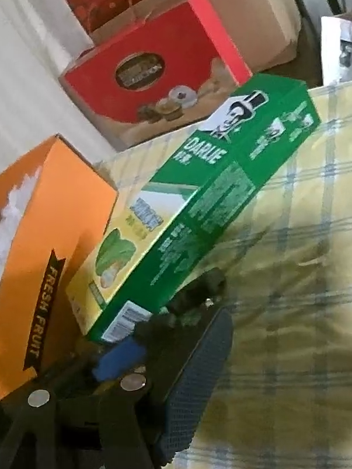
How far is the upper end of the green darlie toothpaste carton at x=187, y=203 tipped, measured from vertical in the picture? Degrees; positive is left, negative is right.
-40

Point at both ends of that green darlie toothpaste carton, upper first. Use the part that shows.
x=302, y=81 and x=88, y=337

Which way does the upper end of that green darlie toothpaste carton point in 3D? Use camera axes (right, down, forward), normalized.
(0.64, -0.77, -0.04)

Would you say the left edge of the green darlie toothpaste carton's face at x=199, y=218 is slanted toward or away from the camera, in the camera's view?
Toward the camera.

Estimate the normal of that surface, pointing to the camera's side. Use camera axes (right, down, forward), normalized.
(0.44, 0.41, -0.80)

